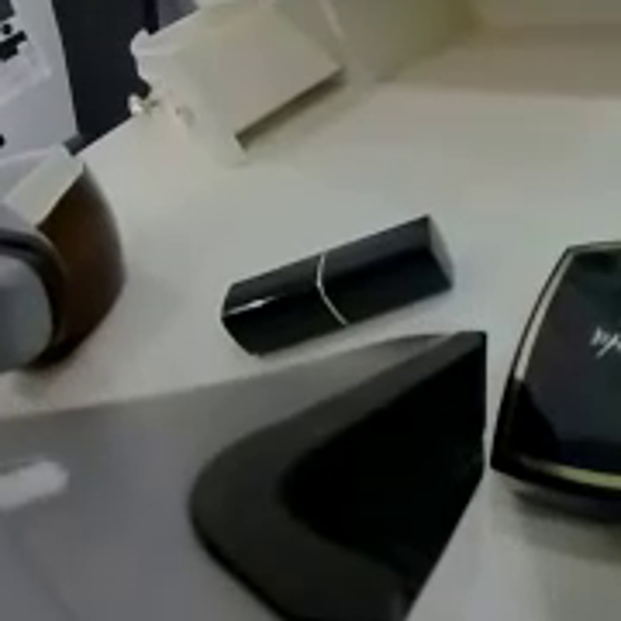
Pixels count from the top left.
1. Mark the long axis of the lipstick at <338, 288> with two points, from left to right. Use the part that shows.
<225, 330> and <444, 246>
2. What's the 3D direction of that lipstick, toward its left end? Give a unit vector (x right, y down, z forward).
[-0.84, 0.32, 0.43]
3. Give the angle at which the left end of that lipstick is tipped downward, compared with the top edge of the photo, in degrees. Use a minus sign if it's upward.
21
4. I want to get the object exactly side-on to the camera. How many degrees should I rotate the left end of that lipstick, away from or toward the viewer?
turn it toward the viewer by 23°
